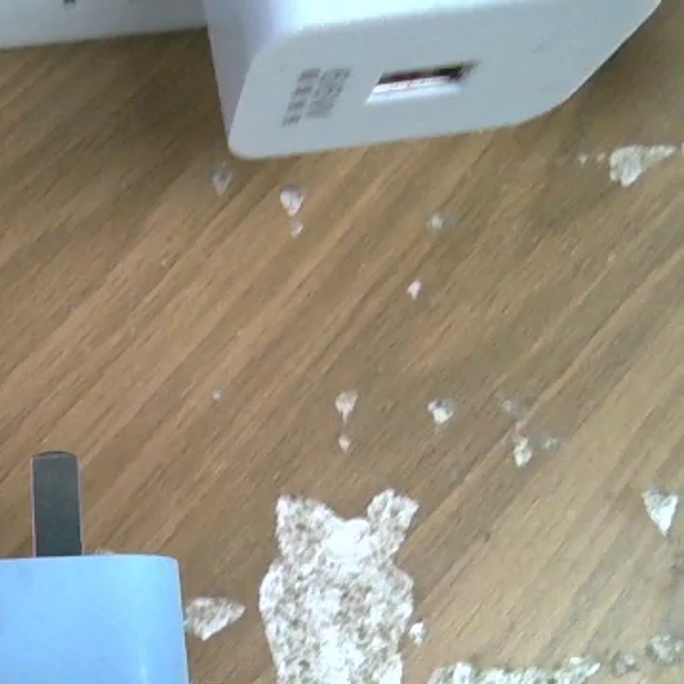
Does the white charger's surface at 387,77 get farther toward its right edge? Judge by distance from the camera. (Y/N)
Y
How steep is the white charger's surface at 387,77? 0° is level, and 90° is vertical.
86°.
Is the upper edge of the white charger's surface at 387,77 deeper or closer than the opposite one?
Closer.
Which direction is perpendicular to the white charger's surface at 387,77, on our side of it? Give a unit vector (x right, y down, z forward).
[0.17, 0.96, -0.23]
